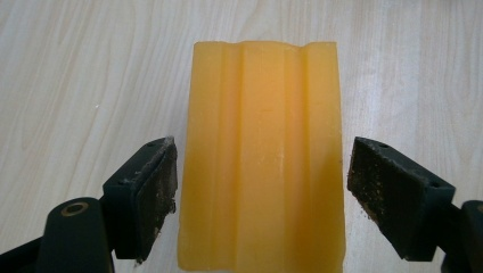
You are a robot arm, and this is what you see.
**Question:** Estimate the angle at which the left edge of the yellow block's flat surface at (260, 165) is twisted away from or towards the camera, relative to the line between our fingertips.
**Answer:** 3° away from the camera

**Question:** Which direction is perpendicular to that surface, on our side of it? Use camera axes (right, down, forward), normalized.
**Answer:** x=-0.05, y=-0.20, z=-0.98

